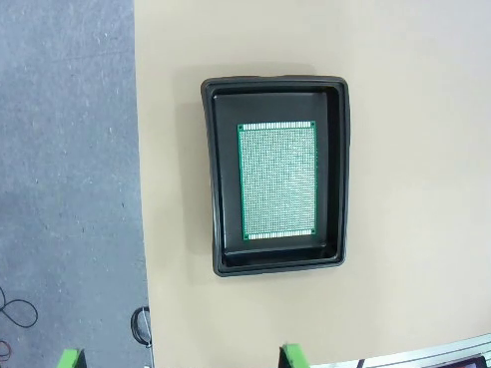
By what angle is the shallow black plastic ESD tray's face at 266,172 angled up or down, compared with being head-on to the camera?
10 degrees down
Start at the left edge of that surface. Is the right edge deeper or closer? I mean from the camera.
deeper
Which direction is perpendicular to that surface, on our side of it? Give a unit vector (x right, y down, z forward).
x=0.15, y=0.21, z=-0.97
